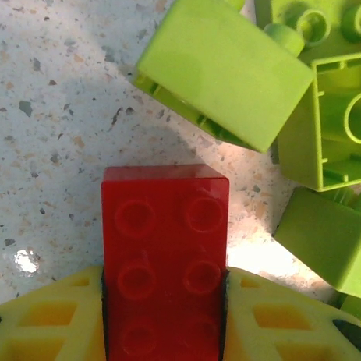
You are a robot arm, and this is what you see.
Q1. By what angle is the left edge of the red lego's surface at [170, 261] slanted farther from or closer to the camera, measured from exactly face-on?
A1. Closer by 6°

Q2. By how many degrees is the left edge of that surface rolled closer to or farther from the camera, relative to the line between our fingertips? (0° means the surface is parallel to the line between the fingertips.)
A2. Closer by 5°

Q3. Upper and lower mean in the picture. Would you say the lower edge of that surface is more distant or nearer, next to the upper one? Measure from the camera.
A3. More distant

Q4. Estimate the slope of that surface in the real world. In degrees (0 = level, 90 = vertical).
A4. 4°

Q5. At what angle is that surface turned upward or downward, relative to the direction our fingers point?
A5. Up by 16°

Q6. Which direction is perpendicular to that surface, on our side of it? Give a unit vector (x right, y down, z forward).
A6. x=0.13, y=0.21, z=-0.97

